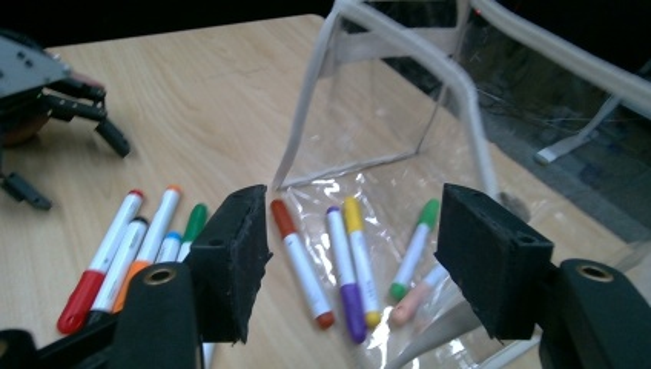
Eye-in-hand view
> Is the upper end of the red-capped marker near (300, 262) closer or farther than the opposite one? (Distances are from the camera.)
farther
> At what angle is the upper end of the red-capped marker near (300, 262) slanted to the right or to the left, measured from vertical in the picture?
23 degrees left
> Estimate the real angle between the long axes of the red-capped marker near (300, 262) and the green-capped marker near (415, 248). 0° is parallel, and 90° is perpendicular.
53 degrees
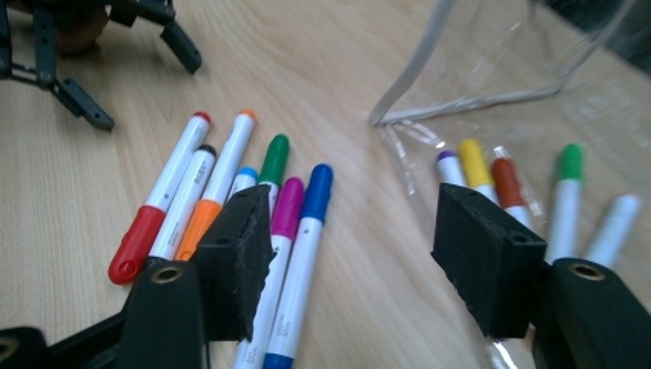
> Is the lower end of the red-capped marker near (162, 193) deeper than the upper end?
no
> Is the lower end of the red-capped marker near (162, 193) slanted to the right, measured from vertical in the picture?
no
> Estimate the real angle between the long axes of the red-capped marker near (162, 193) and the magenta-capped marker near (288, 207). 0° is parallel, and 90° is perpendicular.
1 degree
